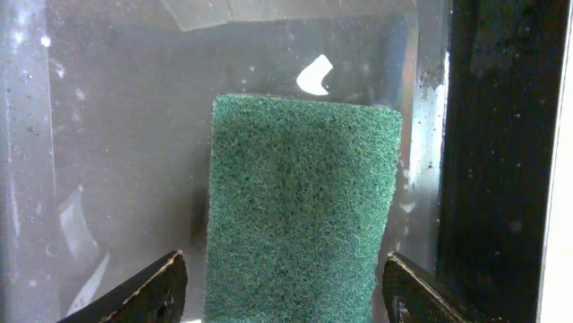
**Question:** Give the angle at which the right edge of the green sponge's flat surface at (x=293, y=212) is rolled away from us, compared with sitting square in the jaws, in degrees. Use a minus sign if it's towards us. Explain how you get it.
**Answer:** Normal (right, down, forward): [0.02, 0.11, -0.99]
Line between the fingertips: [1.00, 0.01, 0.00]
Result: 1

